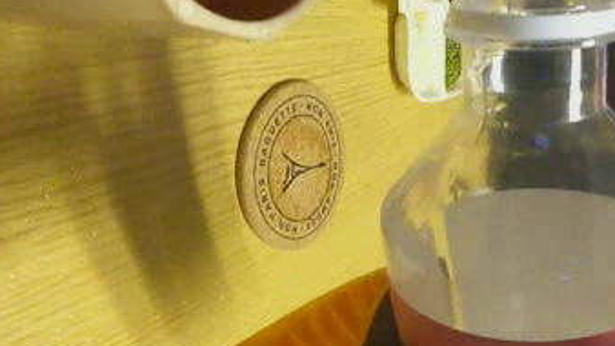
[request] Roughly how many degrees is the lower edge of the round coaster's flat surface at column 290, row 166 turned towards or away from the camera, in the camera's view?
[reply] 1 degree away
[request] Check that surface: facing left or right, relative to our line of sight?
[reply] right
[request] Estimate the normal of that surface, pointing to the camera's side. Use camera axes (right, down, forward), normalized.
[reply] (0.75, 0.01, -0.66)
